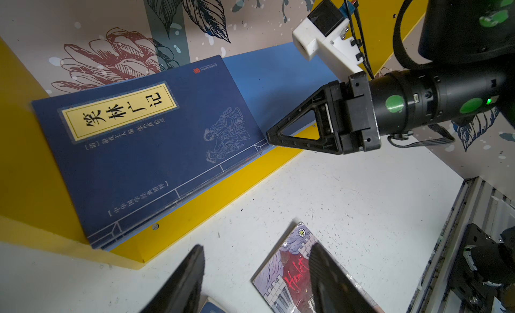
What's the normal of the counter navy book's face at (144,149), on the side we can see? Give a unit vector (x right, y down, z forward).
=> (0.35, -0.33, -0.88)
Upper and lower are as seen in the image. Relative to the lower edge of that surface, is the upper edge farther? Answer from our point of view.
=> yes
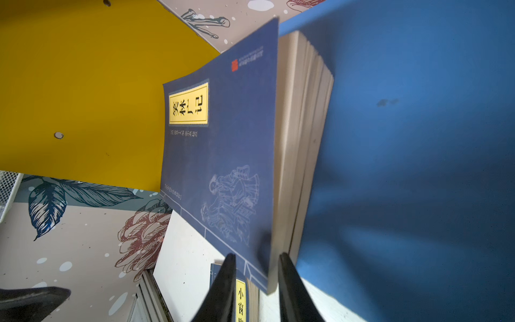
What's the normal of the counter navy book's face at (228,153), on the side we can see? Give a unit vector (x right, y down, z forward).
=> (-0.74, 0.03, -0.68)
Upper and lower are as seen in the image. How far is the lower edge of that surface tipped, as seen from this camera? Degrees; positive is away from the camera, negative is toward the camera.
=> 0
